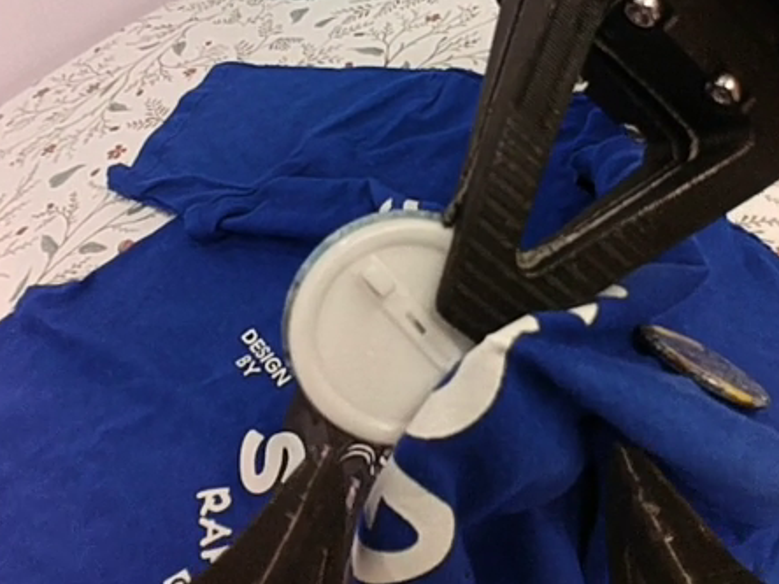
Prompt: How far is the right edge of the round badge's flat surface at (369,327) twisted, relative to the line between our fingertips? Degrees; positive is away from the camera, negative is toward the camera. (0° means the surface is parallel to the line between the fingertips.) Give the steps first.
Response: Normal (right, down, forward): [0.11, 0.13, -0.99]
Line between the fingertips: [0.99, 0.01, -0.15]
Result: 15

